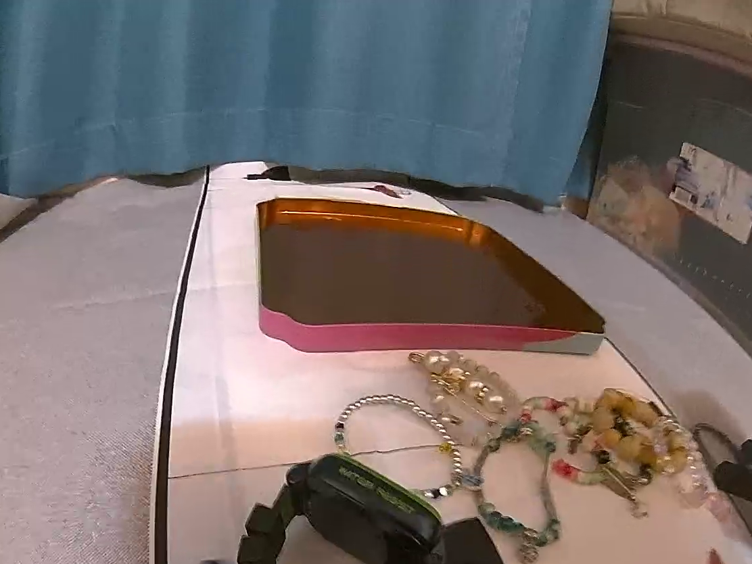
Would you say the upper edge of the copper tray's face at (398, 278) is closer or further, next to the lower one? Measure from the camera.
Further

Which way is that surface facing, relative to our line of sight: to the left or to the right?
Right

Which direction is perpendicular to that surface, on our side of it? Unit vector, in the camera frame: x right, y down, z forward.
(0.15, -0.90, -0.41)

